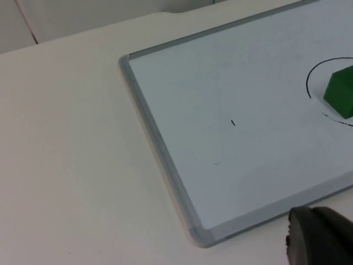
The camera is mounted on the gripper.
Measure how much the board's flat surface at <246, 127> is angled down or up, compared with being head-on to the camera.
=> 41° up.
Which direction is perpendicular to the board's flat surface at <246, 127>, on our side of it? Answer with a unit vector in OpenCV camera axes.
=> [-0.11, -0.65, -0.75]
